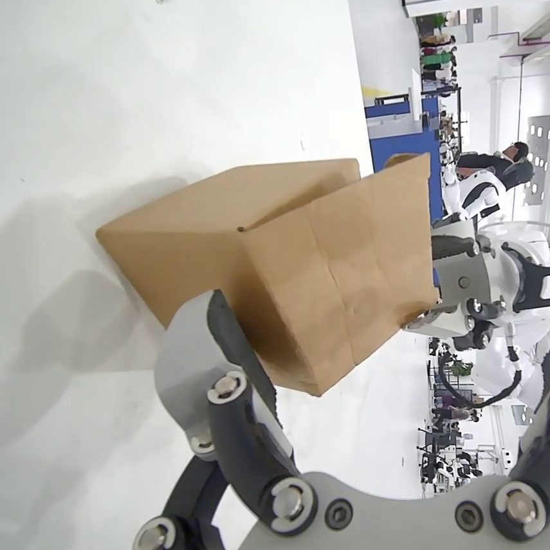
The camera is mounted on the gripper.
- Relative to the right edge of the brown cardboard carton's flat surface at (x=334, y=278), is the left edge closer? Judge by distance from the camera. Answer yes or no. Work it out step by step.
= Normal (right, down, forward): (0.44, 0.19, -0.87)
Result: Yes
